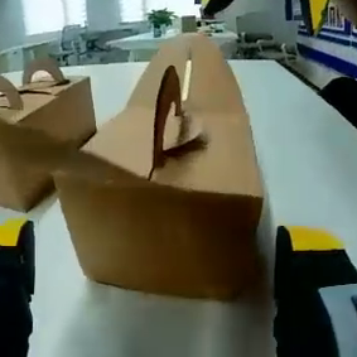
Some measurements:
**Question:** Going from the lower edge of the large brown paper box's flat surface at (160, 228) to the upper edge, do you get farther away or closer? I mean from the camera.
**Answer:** closer

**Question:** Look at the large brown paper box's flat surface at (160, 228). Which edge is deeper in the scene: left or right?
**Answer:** left

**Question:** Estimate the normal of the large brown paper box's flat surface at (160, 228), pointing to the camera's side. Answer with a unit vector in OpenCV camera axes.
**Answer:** x=-0.14, y=0.57, z=-0.81

